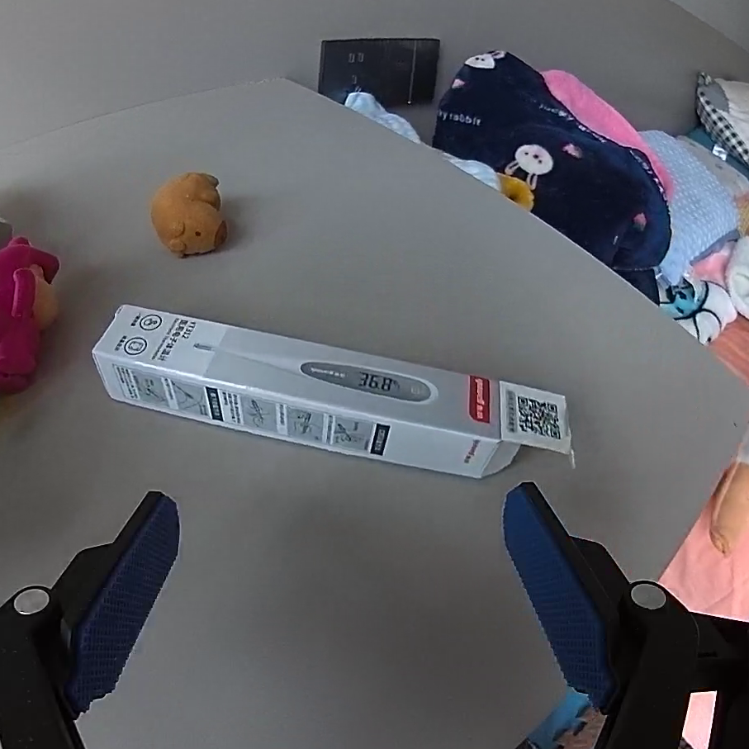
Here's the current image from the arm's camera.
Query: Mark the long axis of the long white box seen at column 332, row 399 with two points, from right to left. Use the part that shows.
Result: column 572, row 445 and column 94, row 346
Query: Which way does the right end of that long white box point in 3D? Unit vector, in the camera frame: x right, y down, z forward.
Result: [0.98, 0.20, -0.01]
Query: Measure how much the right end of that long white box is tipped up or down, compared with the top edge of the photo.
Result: down by 12 deg
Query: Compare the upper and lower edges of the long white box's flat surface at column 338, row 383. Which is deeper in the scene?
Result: upper
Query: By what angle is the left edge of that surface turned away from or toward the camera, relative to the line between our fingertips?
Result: toward by 5 deg
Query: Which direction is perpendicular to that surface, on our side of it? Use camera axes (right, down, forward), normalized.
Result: [0.13, -0.65, -0.75]
